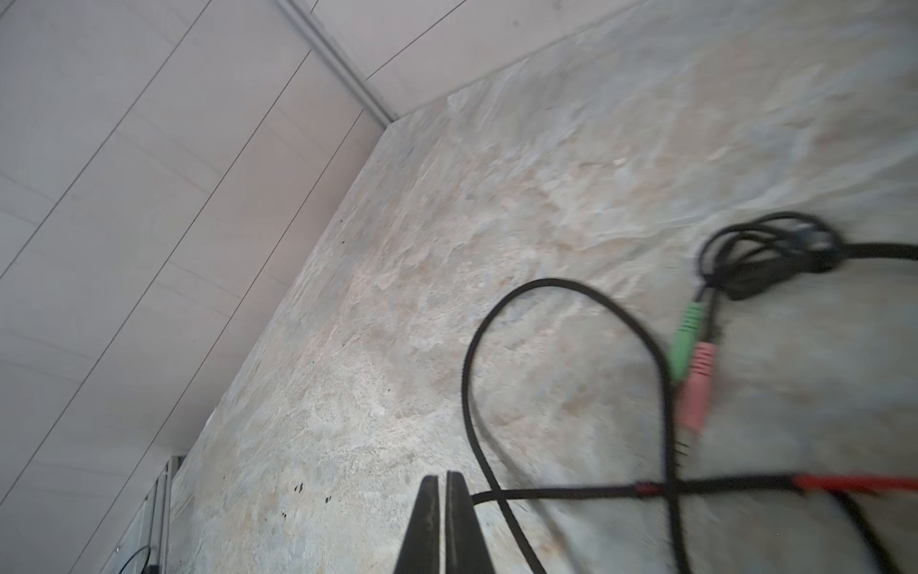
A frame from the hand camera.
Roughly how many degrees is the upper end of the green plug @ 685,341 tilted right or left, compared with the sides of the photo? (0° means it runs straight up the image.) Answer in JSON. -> {"direction": "right", "degrees": 17}
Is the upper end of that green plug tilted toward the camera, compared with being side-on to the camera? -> no
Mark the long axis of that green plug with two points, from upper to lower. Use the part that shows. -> 697,301 and 673,381
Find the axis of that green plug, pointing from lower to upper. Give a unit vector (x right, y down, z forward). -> x=0.42, y=-0.86, z=0.27
